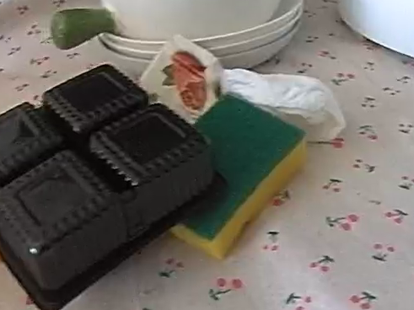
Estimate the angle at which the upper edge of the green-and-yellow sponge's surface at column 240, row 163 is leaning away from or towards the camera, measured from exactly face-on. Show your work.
Normal (right, down, forward): x=-0.11, y=-0.65, z=-0.75
Result: 40° away.
